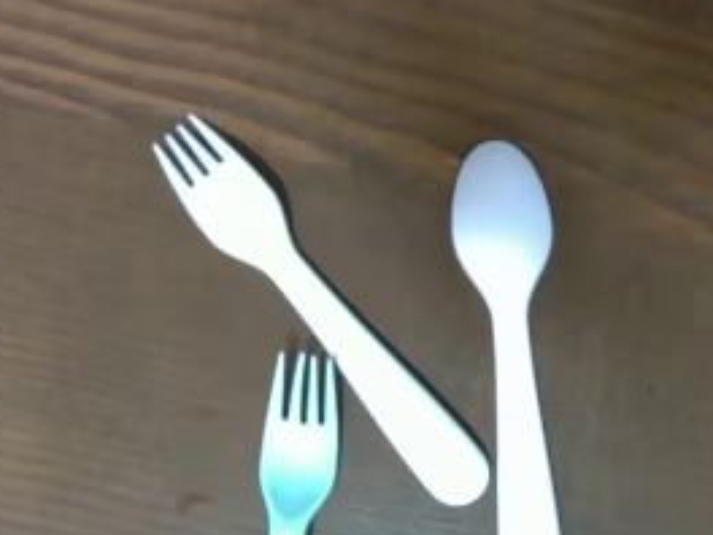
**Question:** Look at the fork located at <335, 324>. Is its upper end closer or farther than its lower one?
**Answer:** farther

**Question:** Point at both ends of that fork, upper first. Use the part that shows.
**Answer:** <169, 131> and <481, 494>

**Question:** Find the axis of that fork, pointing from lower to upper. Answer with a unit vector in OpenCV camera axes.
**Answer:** [-0.64, -0.74, 0.21]

